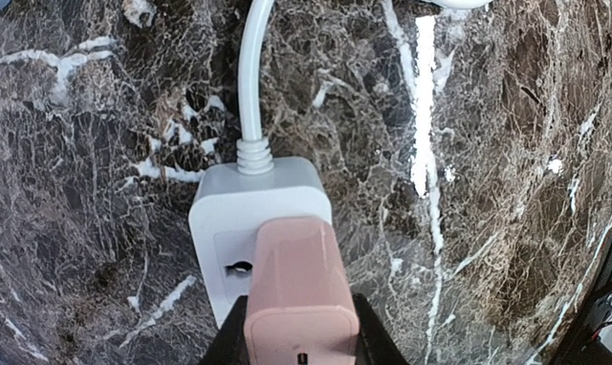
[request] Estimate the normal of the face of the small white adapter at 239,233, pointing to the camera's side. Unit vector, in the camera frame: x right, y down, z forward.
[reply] x=0.09, y=0.37, z=-0.92
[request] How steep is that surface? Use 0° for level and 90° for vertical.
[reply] 2°.
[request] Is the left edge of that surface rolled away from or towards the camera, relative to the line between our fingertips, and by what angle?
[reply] Towards the camera by 5°.
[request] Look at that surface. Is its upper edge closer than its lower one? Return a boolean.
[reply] True
